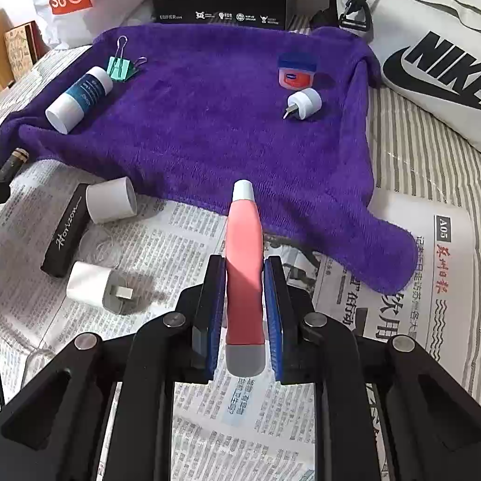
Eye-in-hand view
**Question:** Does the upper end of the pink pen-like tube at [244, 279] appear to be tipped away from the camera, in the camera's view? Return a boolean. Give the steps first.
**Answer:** Ends: upper [244, 180]; lower [244, 376]
Axis, lower to upper (right, down, forward): (0.01, -0.93, 0.38)
Result: true

